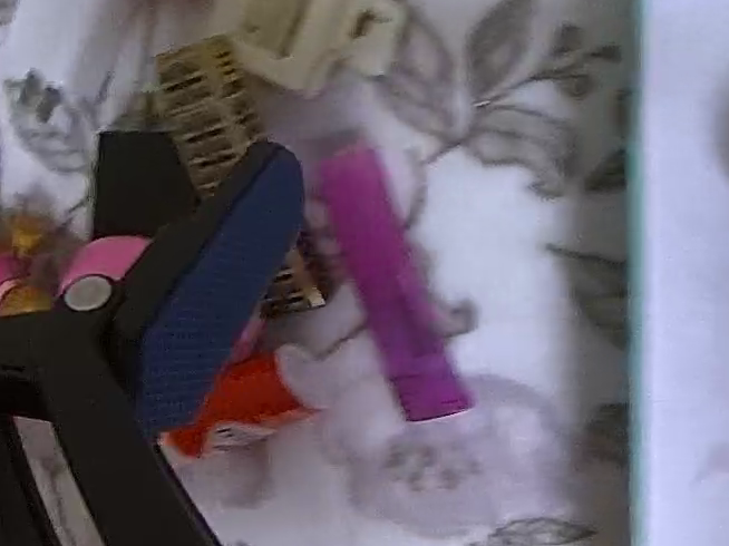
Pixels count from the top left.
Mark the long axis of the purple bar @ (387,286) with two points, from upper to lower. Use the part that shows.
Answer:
(343,150) and (440,418)
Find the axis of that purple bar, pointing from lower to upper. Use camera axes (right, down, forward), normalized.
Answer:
x=-0.30, y=-0.95, z=0.05
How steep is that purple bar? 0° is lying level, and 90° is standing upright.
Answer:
1 degree.
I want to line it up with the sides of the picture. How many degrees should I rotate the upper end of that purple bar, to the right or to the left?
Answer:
Turn it right by 20 degrees.
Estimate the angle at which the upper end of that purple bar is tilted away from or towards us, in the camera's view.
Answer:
Away by 1 degree.
